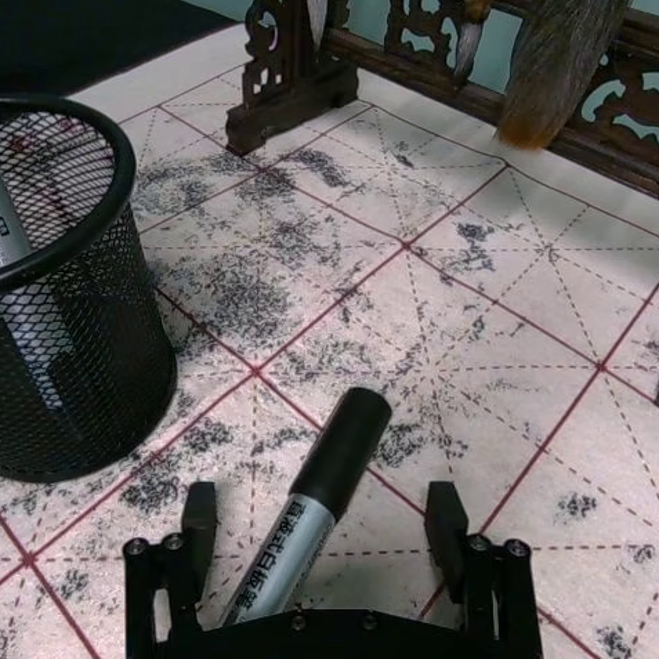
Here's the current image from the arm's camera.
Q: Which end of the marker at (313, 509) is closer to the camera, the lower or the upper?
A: Lower.
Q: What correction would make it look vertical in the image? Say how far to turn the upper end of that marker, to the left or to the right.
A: Turn it left by 29 degrees.
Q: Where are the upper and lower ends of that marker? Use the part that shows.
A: (377, 394) and (241, 638)
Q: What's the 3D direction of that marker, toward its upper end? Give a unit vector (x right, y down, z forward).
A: (0.46, -0.68, 0.57)
